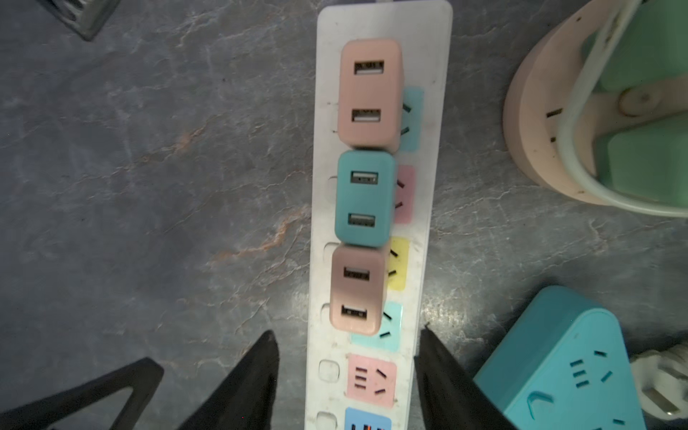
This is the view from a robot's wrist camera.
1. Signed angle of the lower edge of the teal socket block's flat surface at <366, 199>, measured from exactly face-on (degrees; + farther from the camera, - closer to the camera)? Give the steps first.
Normal (right, down, forward): x=-0.19, y=0.12, z=-0.97
Result: 4
